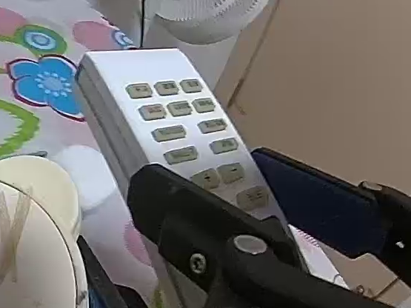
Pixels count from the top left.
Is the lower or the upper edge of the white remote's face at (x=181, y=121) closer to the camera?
the lower edge
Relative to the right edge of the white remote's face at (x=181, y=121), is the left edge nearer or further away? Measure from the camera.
nearer
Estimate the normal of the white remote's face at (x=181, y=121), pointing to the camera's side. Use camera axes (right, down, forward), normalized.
x=0.52, y=-0.56, z=-0.65
